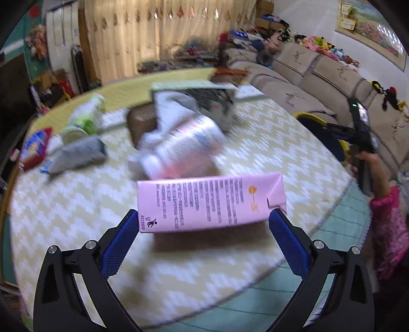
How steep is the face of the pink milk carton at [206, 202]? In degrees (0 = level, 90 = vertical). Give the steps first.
Normal (right, down, forward): x=0.11, y=-0.32, z=-0.94
Up: x=0.09, y=-0.63, z=-0.77
Result: 21 deg
